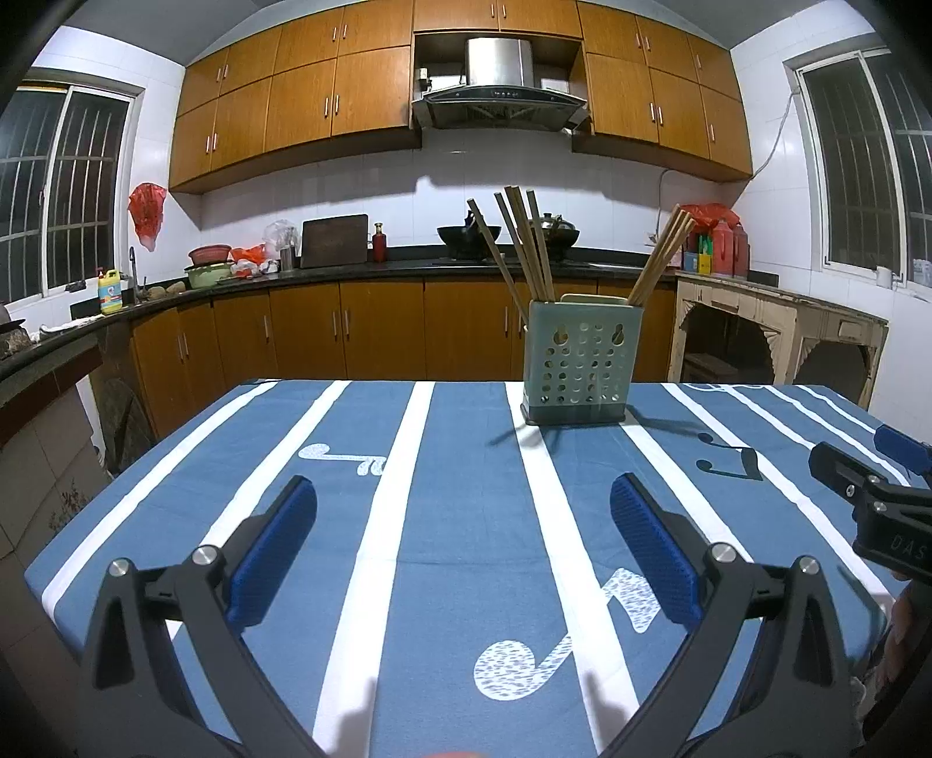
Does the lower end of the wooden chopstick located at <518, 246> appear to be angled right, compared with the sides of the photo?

Yes.

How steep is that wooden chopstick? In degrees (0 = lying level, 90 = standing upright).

61 deg.

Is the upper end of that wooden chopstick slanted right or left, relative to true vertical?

Left.

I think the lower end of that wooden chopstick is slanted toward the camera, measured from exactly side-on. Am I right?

No.

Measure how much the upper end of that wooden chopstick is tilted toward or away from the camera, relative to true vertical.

Toward the camera by 22 deg.

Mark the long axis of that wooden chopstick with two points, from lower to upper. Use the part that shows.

<537, 300> and <497, 192>

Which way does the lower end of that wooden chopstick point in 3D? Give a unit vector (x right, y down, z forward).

x=0.38, y=0.72, z=0.58

